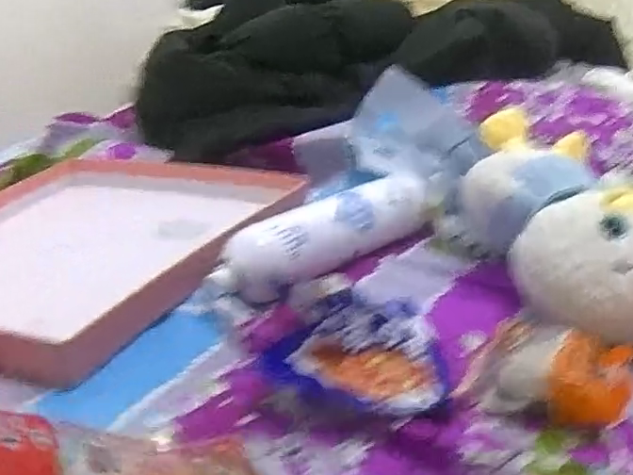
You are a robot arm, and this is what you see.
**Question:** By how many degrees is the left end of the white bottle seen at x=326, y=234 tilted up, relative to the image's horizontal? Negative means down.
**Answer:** -24

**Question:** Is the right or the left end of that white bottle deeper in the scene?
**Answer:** Right

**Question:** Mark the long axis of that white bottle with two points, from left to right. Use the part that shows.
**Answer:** x=219, y=285 and x=436, y=189

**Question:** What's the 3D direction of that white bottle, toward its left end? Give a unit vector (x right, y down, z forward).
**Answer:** x=-0.66, y=0.29, z=-0.69

